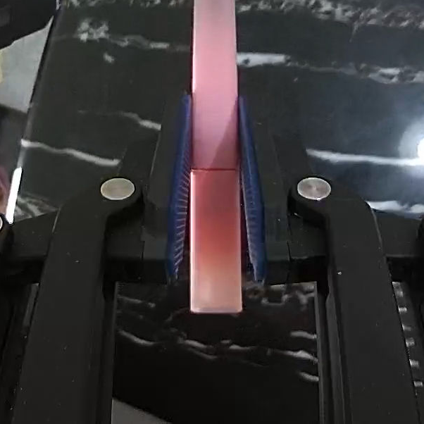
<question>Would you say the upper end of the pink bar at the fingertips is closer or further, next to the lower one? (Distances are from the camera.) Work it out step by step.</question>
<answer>Ends: upper (215, 170); lower (218, 313)
Axis, lower to upper (right, down, forward): x=-0.02, y=-0.99, z=-0.10
Result: closer</answer>
